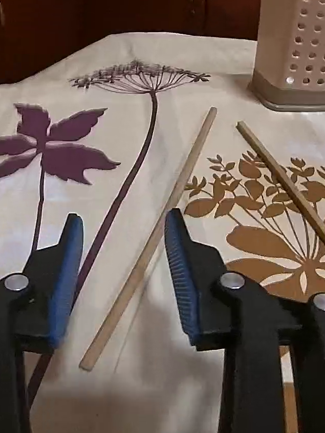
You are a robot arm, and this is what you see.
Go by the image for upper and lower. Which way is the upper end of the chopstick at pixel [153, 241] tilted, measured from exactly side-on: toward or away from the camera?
Away from the camera.
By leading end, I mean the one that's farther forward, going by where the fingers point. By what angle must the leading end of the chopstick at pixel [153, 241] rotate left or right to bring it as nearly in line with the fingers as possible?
Turn it left by 28 degrees.
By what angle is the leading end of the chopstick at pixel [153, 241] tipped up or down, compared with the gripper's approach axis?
Up by 23 degrees.
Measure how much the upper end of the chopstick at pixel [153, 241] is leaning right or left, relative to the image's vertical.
Right by 27 degrees.
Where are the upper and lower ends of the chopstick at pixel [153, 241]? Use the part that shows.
[214, 107] and [82, 369]
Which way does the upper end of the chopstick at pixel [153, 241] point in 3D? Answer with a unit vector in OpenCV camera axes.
(0.34, -0.71, 0.61)
